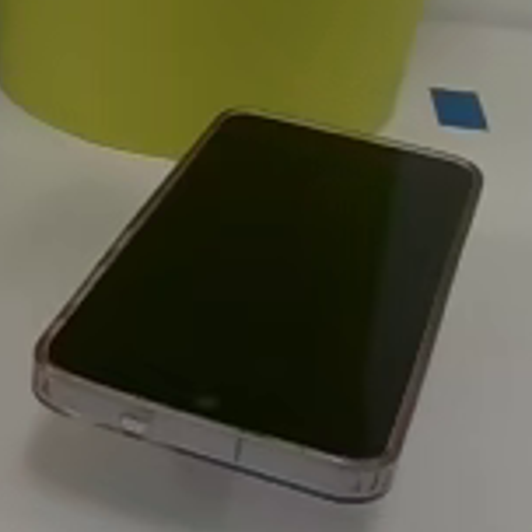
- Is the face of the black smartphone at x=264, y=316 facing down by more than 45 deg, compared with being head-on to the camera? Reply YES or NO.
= NO
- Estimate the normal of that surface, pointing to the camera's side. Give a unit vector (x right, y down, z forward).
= x=0.16, y=-0.85, z=-0.50
